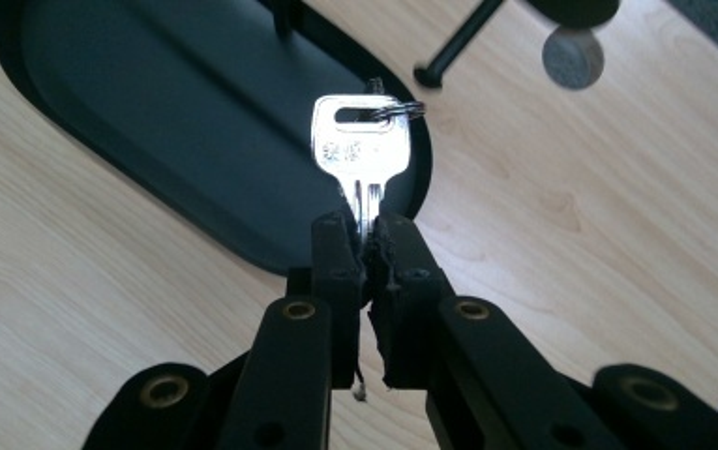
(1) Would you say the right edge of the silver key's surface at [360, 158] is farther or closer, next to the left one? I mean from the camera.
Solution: farther
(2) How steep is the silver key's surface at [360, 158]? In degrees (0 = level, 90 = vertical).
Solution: 8 degrees
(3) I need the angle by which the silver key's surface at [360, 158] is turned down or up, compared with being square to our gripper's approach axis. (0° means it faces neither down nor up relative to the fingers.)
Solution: 12 degrees up
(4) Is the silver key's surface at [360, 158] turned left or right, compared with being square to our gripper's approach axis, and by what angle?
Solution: 5 degrees right
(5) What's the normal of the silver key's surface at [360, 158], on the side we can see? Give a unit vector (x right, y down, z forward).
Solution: x=0.16, y=0.10, z=-0.98
